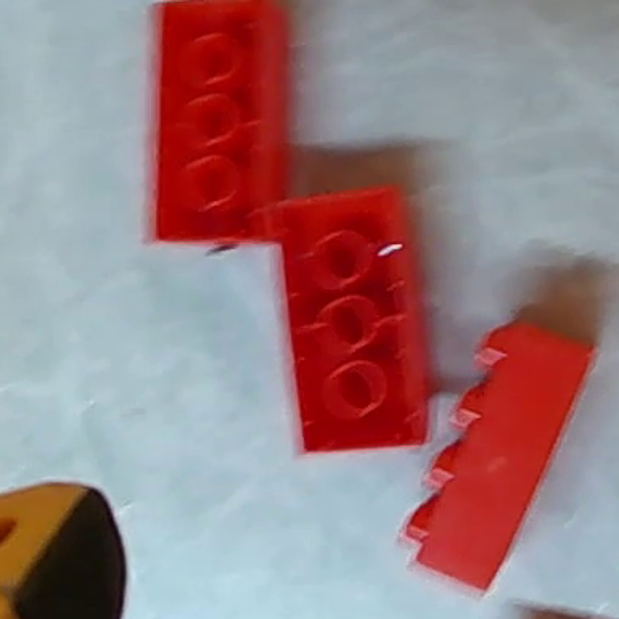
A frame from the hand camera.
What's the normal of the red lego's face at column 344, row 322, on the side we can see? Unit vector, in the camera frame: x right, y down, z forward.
[-0.20, -0.01, -0.98]
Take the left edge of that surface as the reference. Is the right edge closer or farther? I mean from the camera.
Closer
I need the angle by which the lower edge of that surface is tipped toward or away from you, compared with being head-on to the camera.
0 degrees
